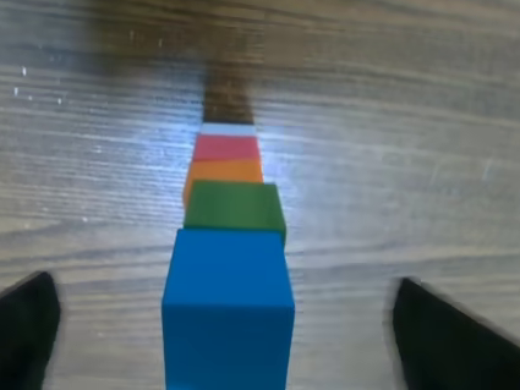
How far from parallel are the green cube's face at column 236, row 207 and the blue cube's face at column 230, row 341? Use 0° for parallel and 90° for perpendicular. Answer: 81°.
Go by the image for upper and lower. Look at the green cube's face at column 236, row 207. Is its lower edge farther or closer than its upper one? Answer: Closer.
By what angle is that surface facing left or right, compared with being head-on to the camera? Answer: 5° right.
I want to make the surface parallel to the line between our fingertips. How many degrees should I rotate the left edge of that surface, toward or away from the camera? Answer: Turn it 1° away from the camera.
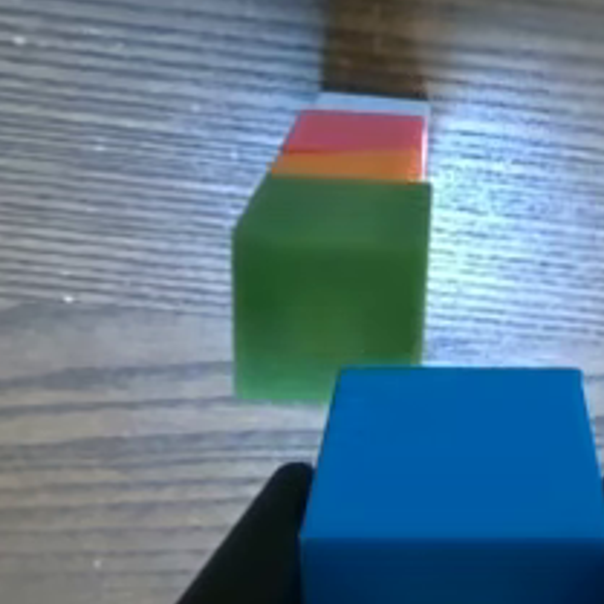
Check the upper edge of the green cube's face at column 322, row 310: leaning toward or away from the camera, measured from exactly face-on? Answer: Toward.
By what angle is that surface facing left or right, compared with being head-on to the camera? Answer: 6° left.
